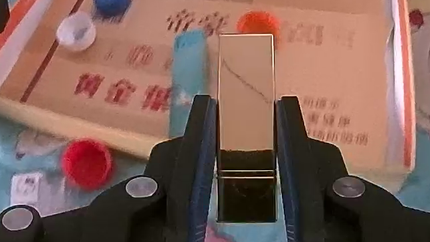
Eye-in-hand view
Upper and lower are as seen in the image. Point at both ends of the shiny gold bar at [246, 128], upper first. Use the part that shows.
[247, 34] and [245, 222]
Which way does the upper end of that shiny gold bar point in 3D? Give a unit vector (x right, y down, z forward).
[0.04, -0.98, 0.17]
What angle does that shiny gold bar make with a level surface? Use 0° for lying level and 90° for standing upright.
22 degrees.
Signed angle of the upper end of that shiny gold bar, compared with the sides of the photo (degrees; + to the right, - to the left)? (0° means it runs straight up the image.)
1
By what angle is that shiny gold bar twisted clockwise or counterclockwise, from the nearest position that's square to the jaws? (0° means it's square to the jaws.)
1 degree CW.
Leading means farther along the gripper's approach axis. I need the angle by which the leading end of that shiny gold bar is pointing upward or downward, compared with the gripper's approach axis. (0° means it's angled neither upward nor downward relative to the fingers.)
49 degrees up.
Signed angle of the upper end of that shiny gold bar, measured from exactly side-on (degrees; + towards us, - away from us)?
-9
